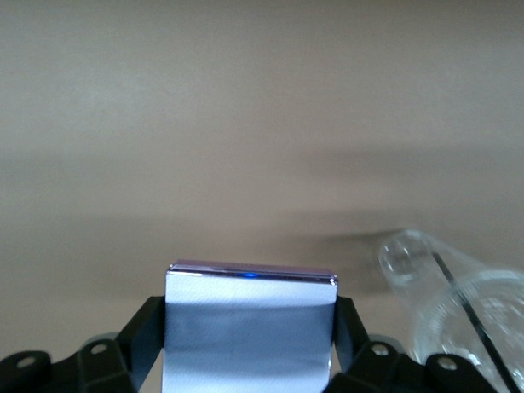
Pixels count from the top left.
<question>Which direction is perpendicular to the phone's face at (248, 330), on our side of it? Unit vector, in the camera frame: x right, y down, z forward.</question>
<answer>x=-0.01, y=0.11, z=-0.99</answer>
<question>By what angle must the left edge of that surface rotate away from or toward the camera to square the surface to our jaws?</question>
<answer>Turn it away from the camera by 1°.</answer>
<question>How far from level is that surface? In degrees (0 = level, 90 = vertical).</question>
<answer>6°.</answer>
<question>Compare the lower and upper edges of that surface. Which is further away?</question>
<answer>Lower.</answer>
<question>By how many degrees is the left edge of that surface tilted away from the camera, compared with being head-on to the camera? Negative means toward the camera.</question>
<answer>3</answer>
